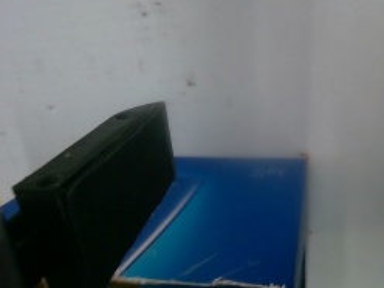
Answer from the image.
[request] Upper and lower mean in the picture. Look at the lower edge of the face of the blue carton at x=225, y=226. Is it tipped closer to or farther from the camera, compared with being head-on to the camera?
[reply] Closer to the camera
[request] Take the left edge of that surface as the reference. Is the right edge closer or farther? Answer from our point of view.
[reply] Closer
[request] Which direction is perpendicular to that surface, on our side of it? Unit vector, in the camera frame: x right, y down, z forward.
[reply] [-0.10, -0.91, -0.40]
